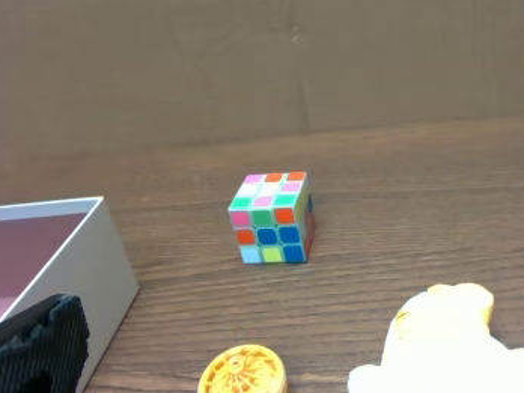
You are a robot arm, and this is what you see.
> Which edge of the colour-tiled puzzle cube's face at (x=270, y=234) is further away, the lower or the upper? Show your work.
Normal (right, down, forward): x=-0.23, y=0.54, z=-0.81
Result: the lower edge
